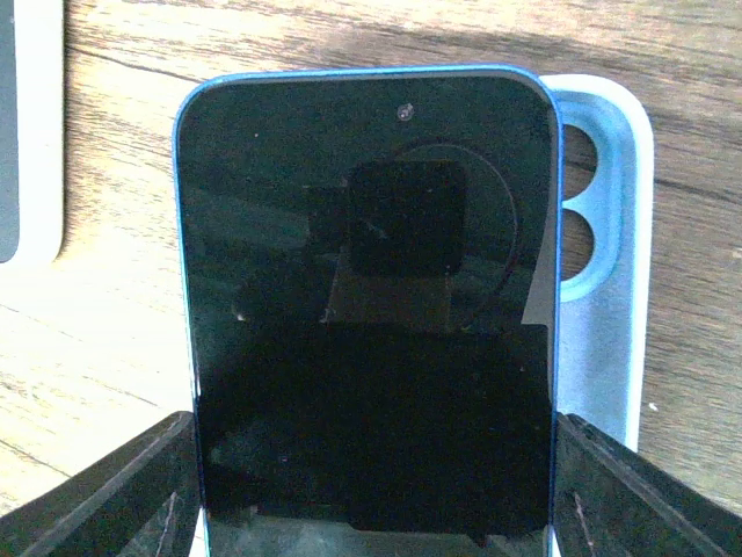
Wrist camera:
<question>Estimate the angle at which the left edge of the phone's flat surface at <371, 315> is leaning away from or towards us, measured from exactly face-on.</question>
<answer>4 degrees away from us</answer>
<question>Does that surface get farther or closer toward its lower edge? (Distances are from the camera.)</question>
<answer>farther</answer>
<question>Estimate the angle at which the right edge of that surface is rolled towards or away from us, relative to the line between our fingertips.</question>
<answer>4 degrees towards us</answer>
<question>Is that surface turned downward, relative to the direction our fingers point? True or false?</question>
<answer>false</answer>
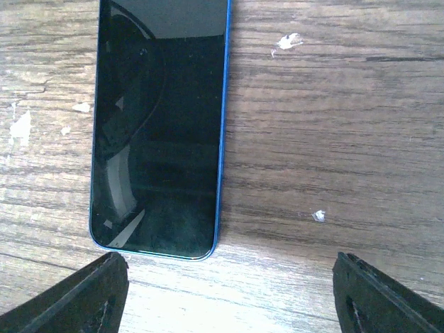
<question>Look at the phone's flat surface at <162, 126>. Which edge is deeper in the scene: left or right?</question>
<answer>the left edge</answer>
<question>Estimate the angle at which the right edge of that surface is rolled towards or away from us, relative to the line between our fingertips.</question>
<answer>11 degrees towards us</answer>
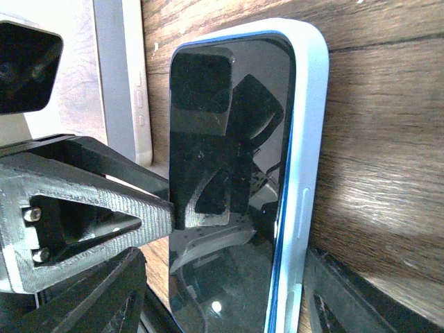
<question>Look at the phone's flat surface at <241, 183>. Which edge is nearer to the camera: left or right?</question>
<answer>the right edge</answer>
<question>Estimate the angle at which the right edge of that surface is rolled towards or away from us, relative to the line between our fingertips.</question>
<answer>50 degrees towards us</answer>
